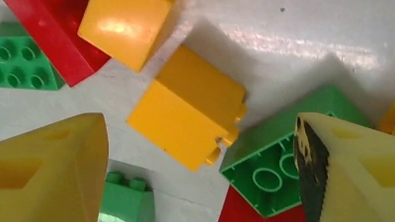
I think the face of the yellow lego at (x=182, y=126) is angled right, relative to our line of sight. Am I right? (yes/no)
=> No.
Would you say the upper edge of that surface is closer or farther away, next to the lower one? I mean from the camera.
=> Closer.
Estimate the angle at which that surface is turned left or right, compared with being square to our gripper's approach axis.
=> Left by 18°.
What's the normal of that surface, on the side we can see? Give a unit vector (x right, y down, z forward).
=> x=-0.31, y=0.57, z=-0.76
